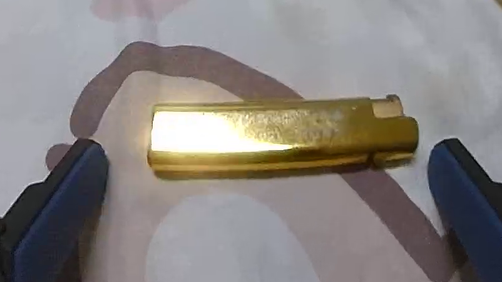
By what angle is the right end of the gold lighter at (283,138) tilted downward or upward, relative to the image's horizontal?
up by 2 deg
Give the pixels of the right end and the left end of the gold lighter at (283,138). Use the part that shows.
(418,127) and (147,139)
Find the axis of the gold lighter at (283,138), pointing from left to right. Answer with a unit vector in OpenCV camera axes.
[1.00, -0.03, 0.00]
